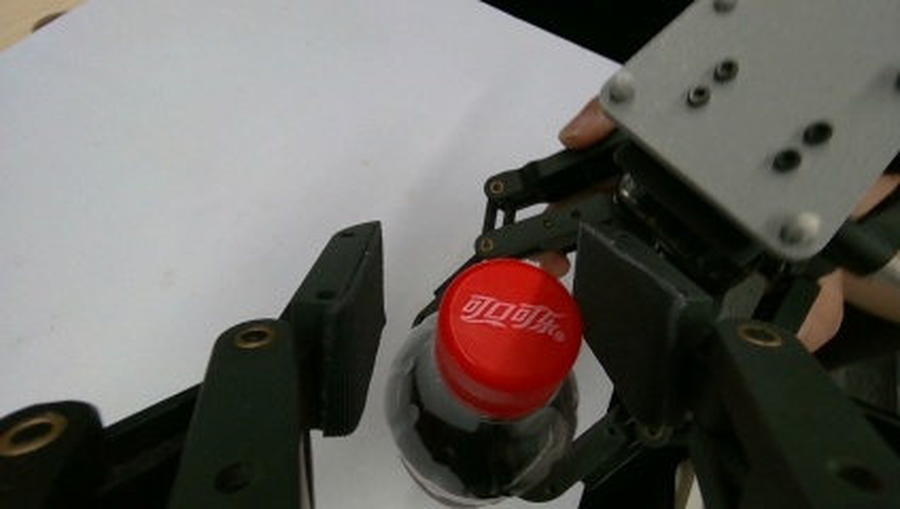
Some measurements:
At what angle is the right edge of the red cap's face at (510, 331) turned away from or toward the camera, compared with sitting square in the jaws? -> 7° away
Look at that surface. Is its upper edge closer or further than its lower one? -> further
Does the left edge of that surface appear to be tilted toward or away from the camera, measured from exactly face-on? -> toward
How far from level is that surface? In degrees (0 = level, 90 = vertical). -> 9°
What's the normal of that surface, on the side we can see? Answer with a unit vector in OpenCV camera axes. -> (0.11, -0.57, -0.81)
